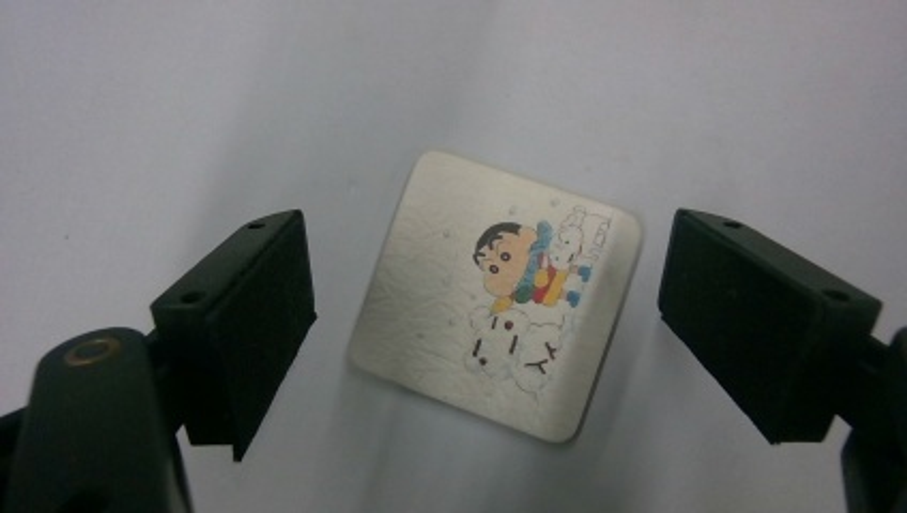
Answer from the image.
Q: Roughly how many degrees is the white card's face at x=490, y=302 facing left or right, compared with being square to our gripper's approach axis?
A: left by 4°
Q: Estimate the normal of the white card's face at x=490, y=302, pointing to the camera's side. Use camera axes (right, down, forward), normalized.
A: [-0.07, -0.06, -1.00]
